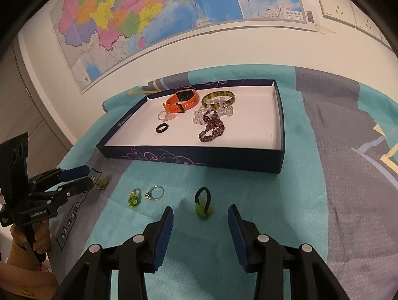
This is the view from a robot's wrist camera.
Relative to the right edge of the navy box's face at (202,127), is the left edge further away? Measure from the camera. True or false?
true
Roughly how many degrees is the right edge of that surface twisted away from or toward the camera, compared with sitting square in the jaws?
16 deg toward
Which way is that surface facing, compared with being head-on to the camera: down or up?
up
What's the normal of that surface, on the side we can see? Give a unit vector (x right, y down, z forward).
(-0.28, -0.70, -0.66)
